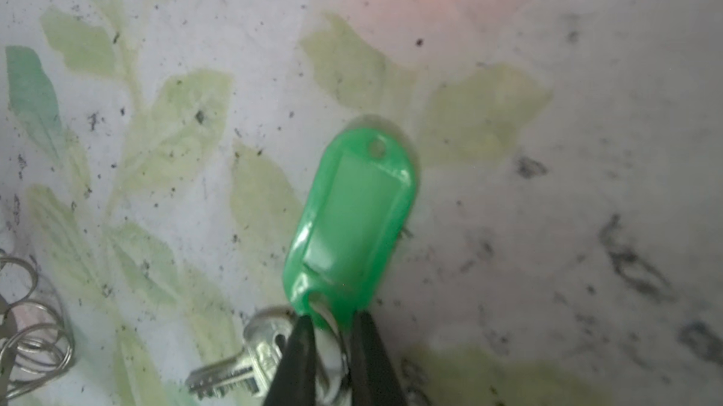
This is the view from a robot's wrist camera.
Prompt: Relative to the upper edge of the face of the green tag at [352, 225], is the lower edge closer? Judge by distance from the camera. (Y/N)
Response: N

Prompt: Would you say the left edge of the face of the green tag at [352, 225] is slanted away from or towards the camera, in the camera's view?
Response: away

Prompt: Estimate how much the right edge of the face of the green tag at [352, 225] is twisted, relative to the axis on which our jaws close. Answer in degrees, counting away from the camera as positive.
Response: -26

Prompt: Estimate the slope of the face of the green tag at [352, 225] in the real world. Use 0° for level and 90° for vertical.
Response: 3°

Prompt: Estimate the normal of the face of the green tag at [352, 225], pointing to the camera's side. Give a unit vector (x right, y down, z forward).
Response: x=-0.37, y=0.26, z=-0.89

